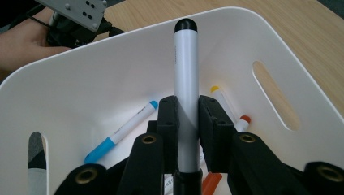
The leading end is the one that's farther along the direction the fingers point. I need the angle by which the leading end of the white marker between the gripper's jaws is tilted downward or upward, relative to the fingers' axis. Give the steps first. Ends: upper x=186, y=18; lower x=189, y=172
Axis, lower to upper (right, down, forward): (-0.02, -1.00, 0.02)
Fingers: (-0.01, -0.29, 0.96)
Result: 72° up
